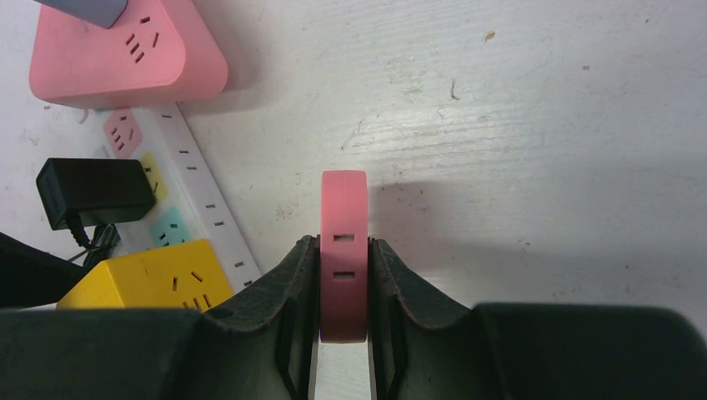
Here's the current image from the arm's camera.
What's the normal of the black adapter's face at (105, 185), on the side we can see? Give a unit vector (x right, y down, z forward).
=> x=0.76, y=-0.43, z=-0.48
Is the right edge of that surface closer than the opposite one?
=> No.
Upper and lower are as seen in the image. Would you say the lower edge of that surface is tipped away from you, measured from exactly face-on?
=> No.
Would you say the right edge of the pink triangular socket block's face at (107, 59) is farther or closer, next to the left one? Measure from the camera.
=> Closer.
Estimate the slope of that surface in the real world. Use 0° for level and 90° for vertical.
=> 4 degrees.
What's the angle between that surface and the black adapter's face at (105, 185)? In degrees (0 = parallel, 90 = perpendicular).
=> 82 degrees.
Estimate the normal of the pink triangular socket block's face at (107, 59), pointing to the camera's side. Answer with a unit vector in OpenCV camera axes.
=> x=-0.37, y=0.05, z=-0.93
